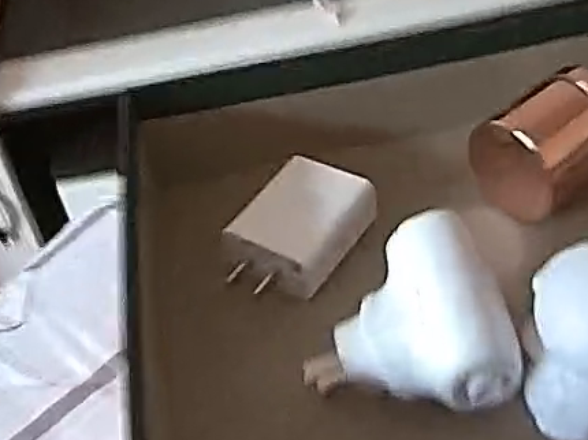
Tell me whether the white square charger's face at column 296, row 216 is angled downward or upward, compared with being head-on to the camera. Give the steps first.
Normal (right, down, forward): [-0.09, -0.67, -0.74]
Result: upward
